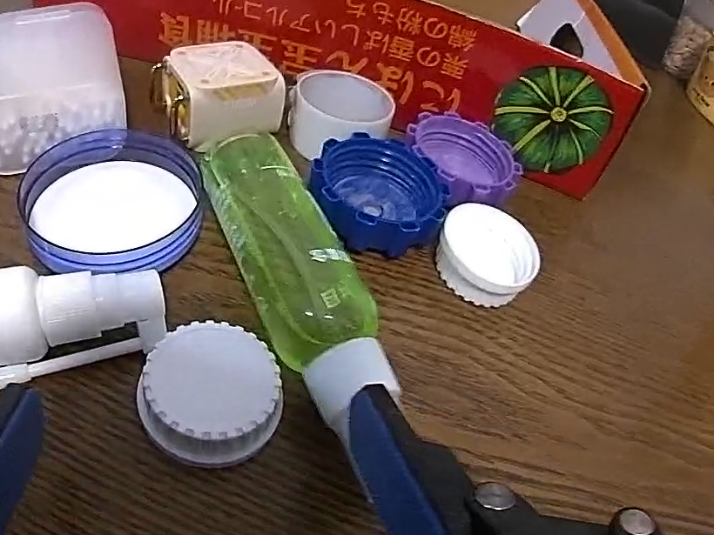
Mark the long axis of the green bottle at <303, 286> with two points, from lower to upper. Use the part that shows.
<370, 437> and <231, 138>
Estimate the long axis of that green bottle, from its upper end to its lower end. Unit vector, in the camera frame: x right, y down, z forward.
(0.42, 0.75, -0.50)
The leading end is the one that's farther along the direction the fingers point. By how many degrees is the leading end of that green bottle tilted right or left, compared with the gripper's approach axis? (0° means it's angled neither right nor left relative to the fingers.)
Left by 17 degrees.
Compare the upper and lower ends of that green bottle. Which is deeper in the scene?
The upper end.
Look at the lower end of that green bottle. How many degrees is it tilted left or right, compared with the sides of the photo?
Right by 25 degrees.
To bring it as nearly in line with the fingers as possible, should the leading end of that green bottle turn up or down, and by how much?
Turn it down by 34 degrees.
